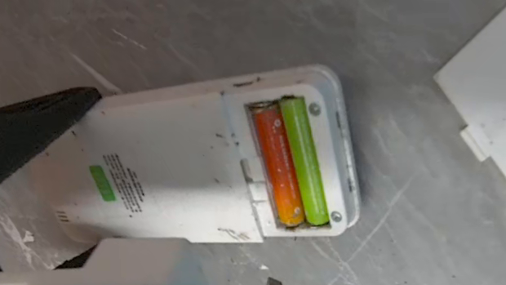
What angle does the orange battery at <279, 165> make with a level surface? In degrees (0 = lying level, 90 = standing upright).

15 degrees

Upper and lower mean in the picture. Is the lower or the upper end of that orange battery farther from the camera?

Lower

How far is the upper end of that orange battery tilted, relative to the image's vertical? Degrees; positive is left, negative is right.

12

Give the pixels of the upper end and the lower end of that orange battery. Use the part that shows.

<264, 100> and <292, 227>

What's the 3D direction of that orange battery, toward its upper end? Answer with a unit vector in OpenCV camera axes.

[-0.24, -0.95, -0.21]

